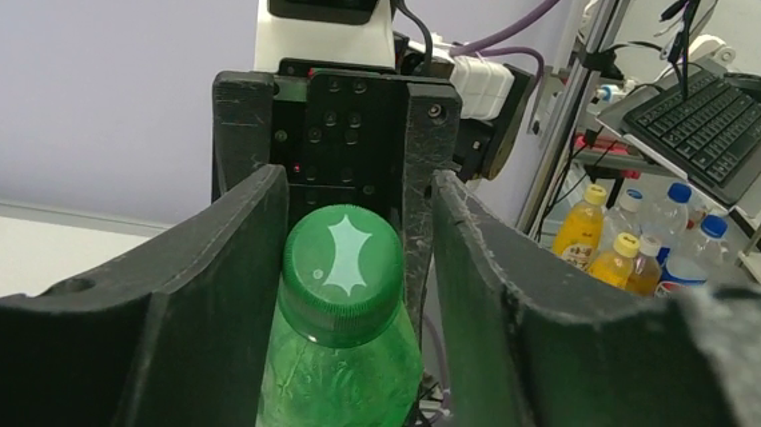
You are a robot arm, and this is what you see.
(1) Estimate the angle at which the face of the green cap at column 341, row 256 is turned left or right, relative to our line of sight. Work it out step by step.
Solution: Normal (right, down, forward): [0.08, -0.45, -0.89]
Result: right by 1°
